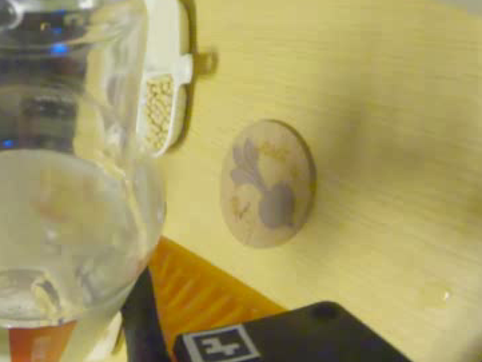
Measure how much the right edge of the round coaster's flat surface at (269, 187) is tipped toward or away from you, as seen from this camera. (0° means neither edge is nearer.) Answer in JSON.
{"direction": "toward", "degrees": 49}
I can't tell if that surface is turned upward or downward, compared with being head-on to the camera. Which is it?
Down.
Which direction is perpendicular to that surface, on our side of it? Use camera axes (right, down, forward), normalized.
x=-0.79, y=0.10, z=-0.60
